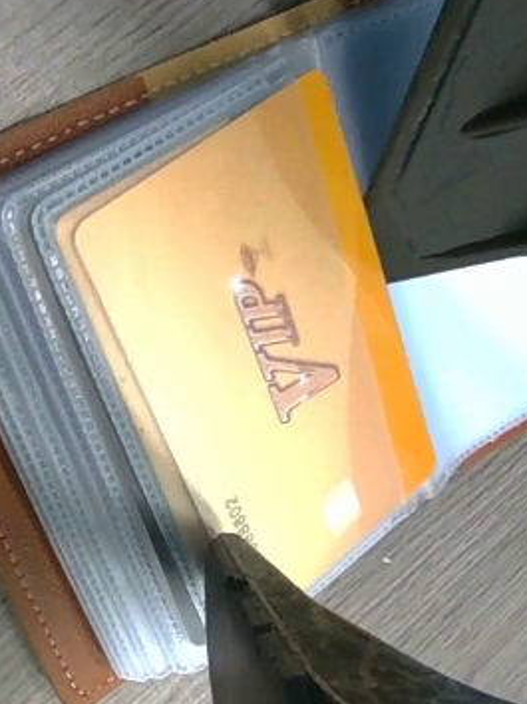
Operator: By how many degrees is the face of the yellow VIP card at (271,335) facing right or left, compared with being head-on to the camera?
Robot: 40° right
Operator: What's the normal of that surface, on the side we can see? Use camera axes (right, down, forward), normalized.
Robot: [0.64, 0.11, -0.76]
